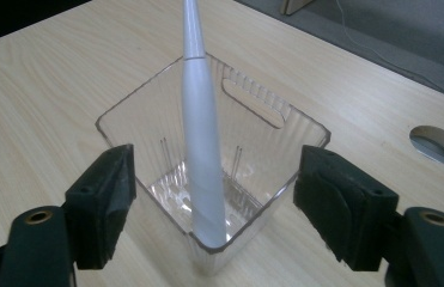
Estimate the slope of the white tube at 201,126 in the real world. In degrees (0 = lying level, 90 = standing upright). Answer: 43°.
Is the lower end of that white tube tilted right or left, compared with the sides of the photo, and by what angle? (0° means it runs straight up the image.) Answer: 5° right.
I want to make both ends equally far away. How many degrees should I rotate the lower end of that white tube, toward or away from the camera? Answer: Turn it 6° toward the camera.
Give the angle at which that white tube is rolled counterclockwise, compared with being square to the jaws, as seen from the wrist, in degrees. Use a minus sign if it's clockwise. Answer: 6
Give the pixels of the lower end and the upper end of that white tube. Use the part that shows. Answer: 211,247 and 189,0
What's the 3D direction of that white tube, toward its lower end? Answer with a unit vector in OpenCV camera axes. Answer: [0.08, 0.99, 0.15]
